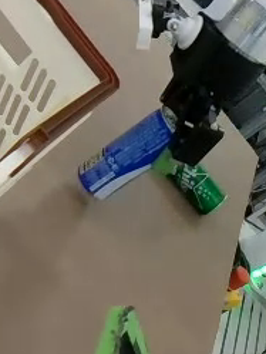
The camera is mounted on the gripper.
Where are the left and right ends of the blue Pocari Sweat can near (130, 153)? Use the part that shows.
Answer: (86, 191) and (174, 115)
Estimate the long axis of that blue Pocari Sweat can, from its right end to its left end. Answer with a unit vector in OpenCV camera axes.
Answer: (-0.70, 0.59, 0.41)
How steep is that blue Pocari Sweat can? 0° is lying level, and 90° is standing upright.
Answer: 84°
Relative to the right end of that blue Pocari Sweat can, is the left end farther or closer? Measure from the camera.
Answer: farther
